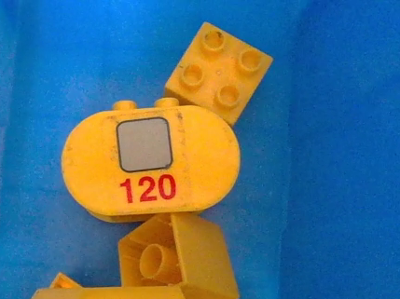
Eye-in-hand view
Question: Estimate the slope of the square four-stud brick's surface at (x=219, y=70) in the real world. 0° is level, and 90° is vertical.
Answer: 7°.

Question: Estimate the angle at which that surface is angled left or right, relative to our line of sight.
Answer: 15° right.

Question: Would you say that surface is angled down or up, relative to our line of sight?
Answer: Up.

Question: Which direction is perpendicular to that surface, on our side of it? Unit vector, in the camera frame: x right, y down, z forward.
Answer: (0.20, -0.18, -0.96)

